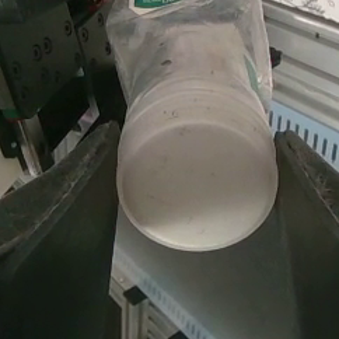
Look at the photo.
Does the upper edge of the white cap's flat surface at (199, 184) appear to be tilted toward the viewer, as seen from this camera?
Yes.
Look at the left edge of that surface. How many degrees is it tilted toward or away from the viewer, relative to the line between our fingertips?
0 deg.
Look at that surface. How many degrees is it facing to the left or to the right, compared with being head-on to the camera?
1 deg to the left.
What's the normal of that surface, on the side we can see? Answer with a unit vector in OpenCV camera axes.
[-0.06, 0.50, -0.86]
